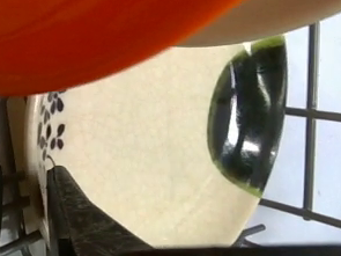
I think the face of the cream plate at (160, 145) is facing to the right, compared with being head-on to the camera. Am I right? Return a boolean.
True
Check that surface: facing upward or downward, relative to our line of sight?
Downward.
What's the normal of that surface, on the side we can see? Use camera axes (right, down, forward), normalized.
(0.72, 0.14, -0.68)
